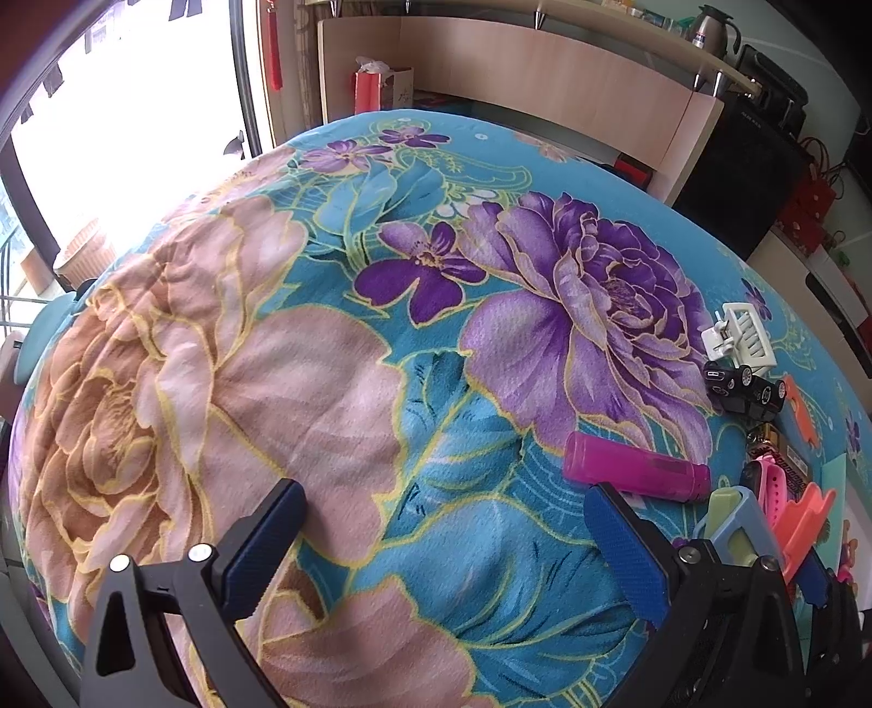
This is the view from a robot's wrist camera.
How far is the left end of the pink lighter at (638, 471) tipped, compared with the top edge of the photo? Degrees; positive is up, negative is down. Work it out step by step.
Ends: left (564, 451); right (711, 490)
Result: 15
